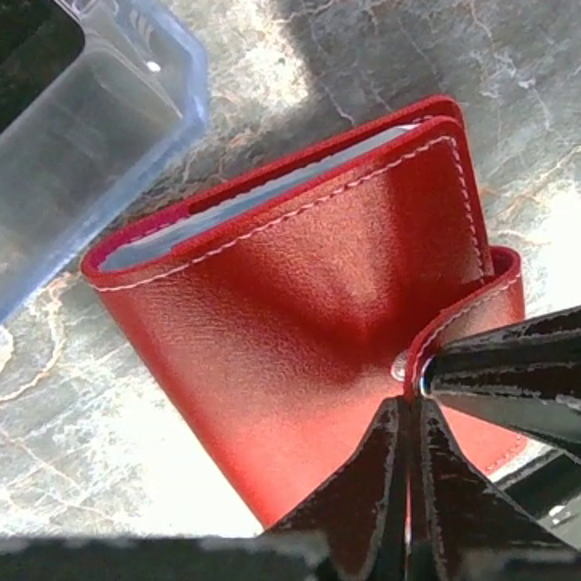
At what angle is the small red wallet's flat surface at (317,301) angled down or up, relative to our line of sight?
30 deg down

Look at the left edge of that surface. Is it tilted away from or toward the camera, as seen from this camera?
toward

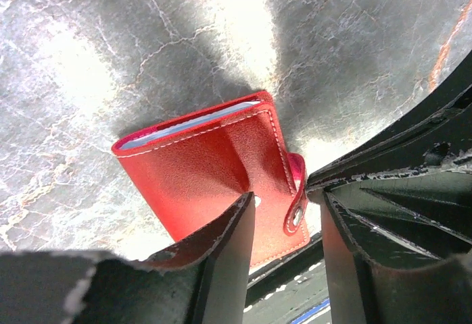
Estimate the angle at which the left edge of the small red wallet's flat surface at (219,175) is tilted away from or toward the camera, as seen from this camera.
7 deg toward

